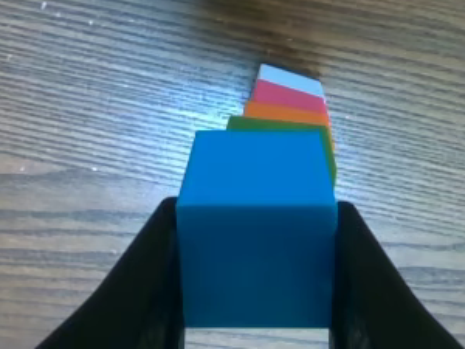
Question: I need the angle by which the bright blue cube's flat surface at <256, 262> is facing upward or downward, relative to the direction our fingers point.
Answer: 22° upward

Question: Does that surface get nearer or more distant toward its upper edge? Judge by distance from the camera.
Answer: Nearer

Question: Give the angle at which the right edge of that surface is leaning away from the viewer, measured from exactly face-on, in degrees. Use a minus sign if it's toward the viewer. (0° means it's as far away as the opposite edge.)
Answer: 0

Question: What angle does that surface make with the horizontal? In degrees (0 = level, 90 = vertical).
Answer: 2°

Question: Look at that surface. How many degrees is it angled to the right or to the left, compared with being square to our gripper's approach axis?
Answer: 4° to the right

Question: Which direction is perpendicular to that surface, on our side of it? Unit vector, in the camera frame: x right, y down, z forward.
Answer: [-0.05, 0.40, -0.92]

